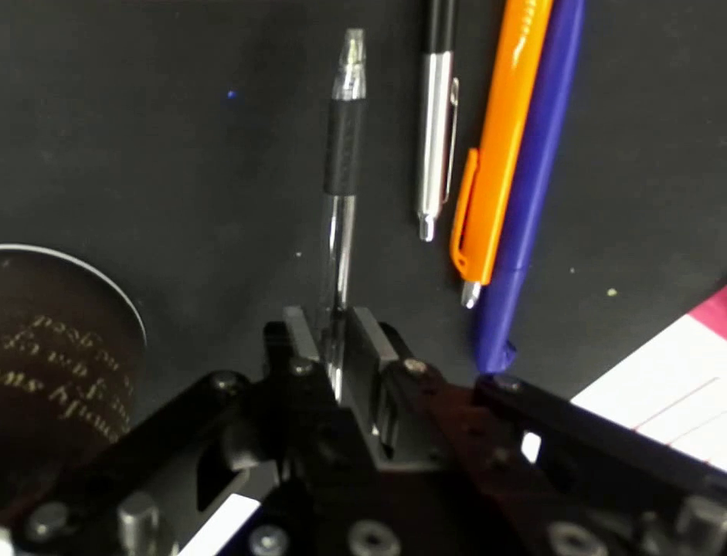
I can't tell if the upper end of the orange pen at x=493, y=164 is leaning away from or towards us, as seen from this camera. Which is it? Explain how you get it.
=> Ends: upper x=532, y=0; lower x=459, y=305
Axis, lower to upper (right, down, forward): (0.09, -0.84, -0.54)
Result: towards
